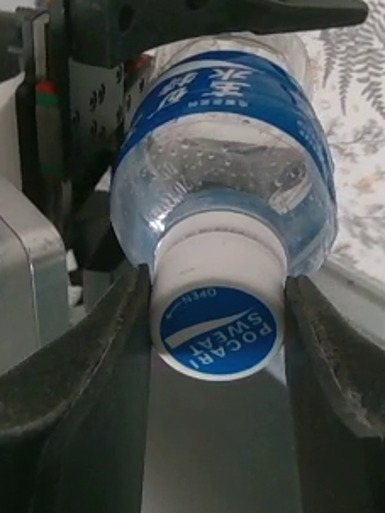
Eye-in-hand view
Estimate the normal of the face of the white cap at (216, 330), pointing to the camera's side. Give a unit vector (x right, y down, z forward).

(0.01, 0.45, -0.89)

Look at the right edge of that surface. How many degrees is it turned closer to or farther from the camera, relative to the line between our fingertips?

3° farther from the camera.

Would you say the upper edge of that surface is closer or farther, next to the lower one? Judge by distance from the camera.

Closer.

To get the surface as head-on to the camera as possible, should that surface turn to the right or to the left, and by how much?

Turn it 3° to the left.

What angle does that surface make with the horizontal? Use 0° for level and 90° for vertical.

57°.

